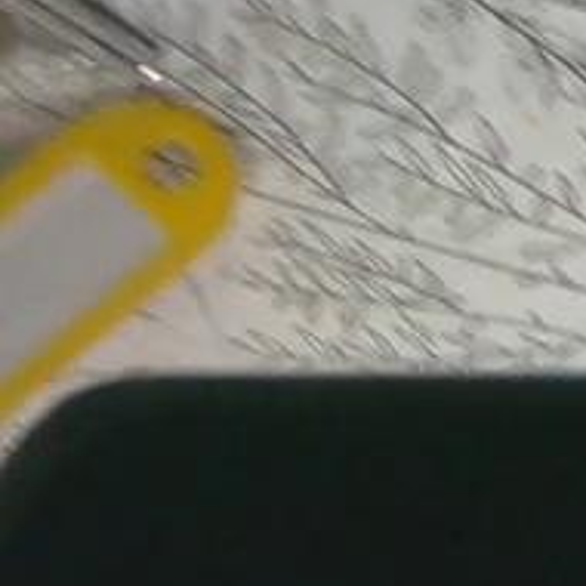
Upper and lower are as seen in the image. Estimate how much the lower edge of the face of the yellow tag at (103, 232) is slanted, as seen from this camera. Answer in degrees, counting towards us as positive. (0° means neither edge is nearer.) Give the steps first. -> Normal (right, down, forward): [-0.08, 0.16, -0.98]
Result: -6
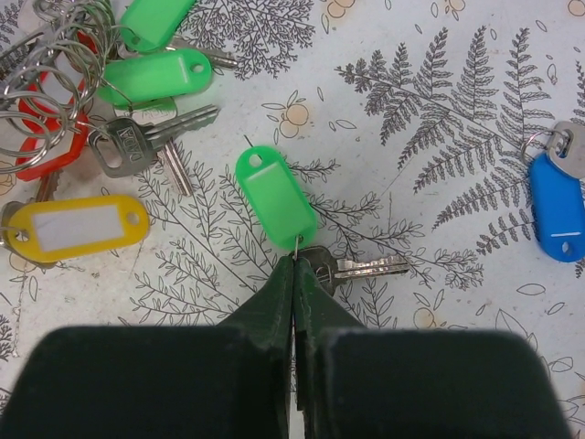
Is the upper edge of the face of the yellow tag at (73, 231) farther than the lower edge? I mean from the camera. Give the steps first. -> Normal (right, down, forward): [0.76, -0.27, -0.59]
Result: Yes
